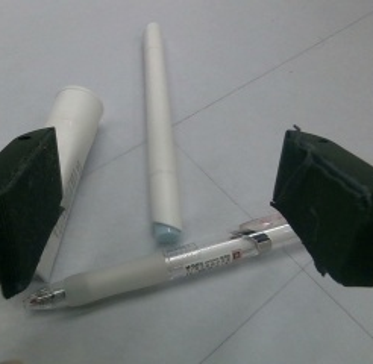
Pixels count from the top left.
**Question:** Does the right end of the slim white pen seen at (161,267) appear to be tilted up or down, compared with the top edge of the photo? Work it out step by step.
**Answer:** Ends: right (293,230); left (25,304)
Result: up

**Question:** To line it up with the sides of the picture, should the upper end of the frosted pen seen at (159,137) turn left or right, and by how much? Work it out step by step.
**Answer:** Ends: upper (150,23); lower (167,242)
Result: turn it right by 4 deg

